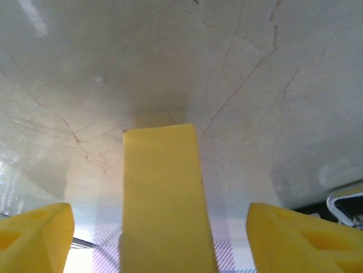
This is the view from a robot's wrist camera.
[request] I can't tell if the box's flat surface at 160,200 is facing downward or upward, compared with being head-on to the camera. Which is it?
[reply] up
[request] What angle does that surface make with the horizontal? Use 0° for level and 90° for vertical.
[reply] 88°
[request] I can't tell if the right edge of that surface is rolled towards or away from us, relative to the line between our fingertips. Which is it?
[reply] towards
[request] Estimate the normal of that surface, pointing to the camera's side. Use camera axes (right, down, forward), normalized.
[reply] (-0.07, -0.43, -0.90)
